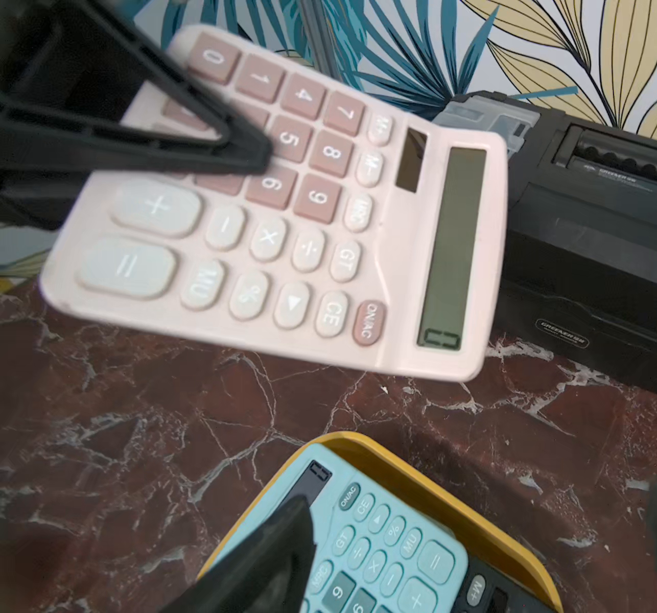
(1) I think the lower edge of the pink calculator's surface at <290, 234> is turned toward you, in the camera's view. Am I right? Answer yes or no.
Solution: yes
